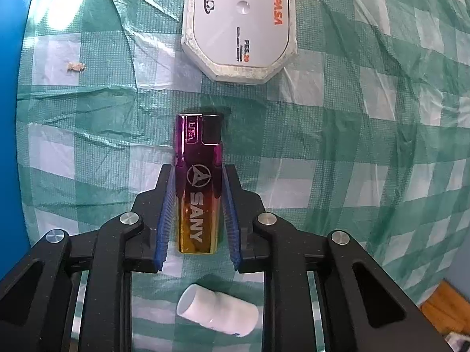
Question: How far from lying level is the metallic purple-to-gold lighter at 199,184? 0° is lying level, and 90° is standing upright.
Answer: 0°

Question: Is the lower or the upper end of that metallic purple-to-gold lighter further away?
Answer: lower

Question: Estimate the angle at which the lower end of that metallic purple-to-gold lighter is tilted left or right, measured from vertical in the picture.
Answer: 0°

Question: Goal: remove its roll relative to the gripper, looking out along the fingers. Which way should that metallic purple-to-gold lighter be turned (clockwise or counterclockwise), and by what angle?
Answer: turn it 1° clockwise

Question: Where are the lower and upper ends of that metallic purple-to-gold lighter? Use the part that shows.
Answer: 199,253 and 198,114

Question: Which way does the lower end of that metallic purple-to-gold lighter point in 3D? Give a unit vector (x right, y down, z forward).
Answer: [-0.03, 0.94, 0.35]

